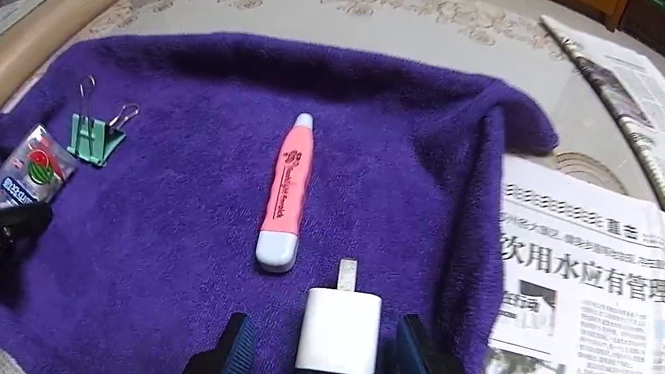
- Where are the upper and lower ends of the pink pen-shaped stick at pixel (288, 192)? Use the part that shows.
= (306, 113) and (271, 271)
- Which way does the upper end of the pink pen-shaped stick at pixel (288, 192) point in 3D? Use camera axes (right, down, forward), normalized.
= [0.11, -0.79, 0.60]
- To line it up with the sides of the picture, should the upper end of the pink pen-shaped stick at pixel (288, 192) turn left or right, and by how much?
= turn it 13° left
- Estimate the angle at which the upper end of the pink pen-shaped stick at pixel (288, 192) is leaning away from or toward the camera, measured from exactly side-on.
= 37° away from the camera
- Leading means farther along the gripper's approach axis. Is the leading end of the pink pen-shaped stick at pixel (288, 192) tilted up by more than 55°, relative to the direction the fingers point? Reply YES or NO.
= NO
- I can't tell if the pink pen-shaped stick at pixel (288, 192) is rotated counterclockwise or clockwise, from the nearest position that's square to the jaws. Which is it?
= clockwise
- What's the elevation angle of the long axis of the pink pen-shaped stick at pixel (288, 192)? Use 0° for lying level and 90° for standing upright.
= 0°
